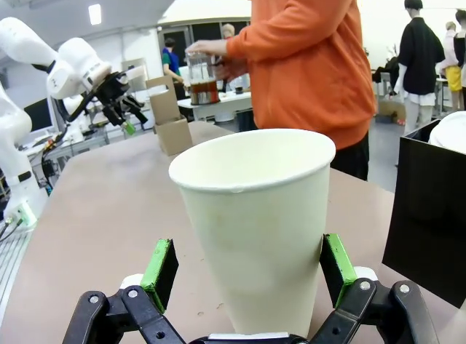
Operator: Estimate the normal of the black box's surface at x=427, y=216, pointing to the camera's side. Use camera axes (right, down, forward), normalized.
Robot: x=-0.87, y=0.31, z=-0.38
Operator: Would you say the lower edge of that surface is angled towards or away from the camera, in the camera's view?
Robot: Away.
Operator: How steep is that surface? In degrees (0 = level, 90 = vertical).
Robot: 89 degrees.
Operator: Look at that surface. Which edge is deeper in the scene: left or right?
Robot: Left.
